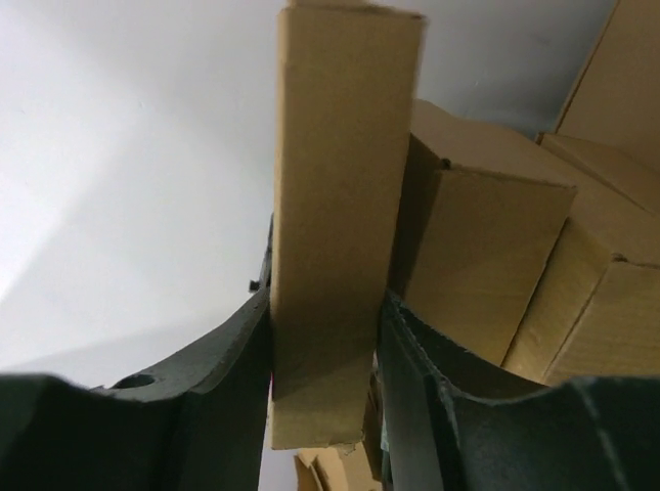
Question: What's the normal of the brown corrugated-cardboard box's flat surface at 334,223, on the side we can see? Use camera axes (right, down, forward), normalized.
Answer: x=0.14, y=0.47, z=-0.87

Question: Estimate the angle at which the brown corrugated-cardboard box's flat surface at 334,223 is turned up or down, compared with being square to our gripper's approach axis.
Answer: 23° up

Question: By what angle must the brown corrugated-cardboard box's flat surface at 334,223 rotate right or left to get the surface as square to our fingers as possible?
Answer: turn it 9° left

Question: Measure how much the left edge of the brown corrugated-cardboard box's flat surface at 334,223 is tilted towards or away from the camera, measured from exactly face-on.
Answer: 9° towards

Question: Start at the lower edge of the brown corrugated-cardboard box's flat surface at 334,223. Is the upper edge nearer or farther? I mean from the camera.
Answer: nearer

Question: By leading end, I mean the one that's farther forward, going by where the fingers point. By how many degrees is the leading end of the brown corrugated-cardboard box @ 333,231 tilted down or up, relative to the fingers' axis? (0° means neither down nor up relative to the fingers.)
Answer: 67° up

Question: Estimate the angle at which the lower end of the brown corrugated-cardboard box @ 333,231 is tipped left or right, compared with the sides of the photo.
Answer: 5° left

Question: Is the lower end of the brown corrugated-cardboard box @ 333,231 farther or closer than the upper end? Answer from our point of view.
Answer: farther

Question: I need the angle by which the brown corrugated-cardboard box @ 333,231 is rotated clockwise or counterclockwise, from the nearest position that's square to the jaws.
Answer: 5° clockwise

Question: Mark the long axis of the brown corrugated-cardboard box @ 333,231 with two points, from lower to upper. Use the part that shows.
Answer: 314,451 and 353,2

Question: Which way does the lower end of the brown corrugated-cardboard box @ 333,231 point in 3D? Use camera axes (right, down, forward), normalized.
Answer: x=-0.07, y=0.88, z=0.46

